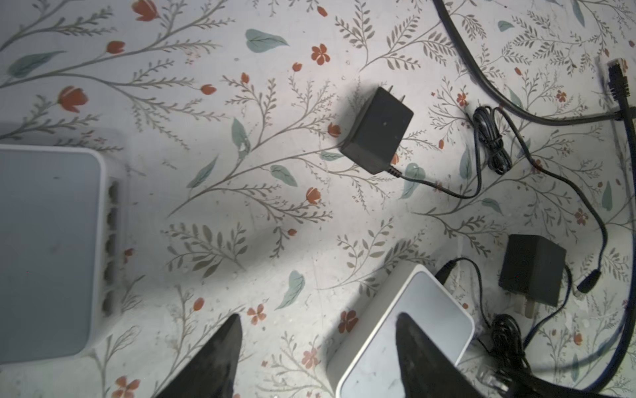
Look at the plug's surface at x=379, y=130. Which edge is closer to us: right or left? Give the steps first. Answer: Normal (right, down, forward): [0.22, -0.10, -0.97]
Result: The left edge.
